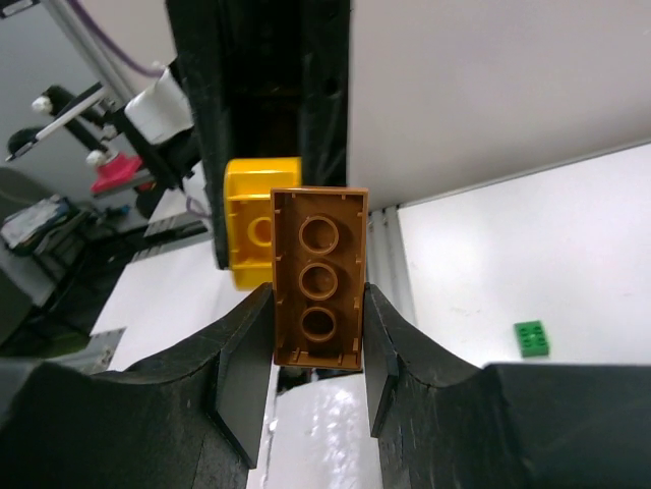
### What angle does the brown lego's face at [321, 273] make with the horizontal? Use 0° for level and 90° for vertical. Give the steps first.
Normal (right, down, forward): (-0.12, 0.19, -0.97)
Up: (-0.34, -0.70, -0.63)
Result: 59 degrees.

